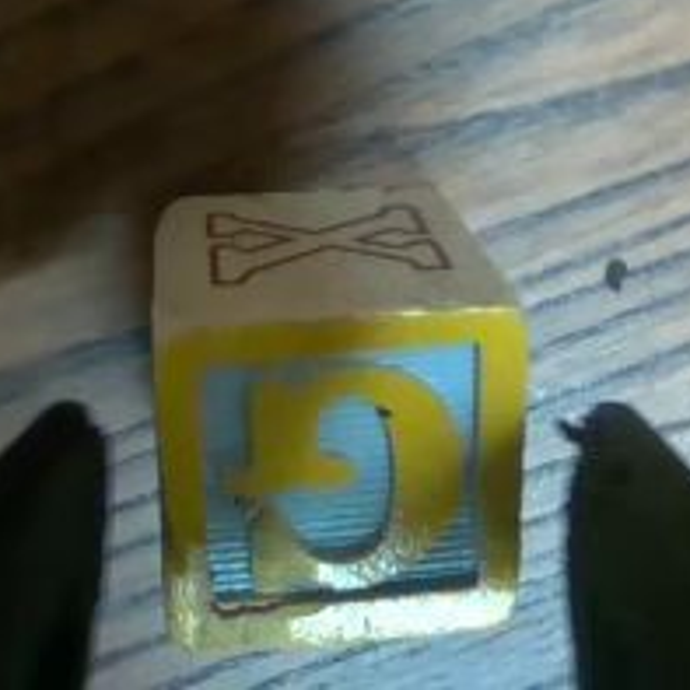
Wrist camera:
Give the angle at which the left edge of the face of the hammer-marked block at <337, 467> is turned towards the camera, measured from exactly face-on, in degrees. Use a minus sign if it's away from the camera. 7
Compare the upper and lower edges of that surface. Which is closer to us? the upper edge
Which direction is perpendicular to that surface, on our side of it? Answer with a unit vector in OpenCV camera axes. x=0.11, y=0.33, z=-0.94
